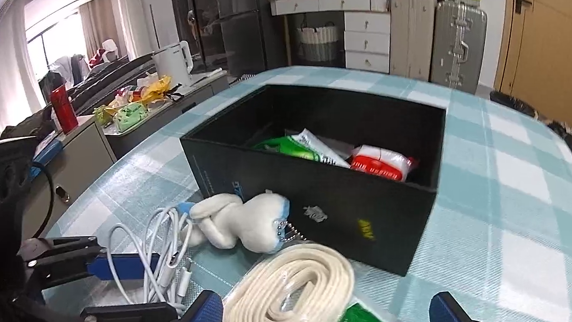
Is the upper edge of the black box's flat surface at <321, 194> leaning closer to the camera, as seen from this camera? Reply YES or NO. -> YES
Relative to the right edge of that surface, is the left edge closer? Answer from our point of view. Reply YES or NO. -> NO
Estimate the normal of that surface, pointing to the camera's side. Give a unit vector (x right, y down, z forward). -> (-0.51, 0.52, -0.69)
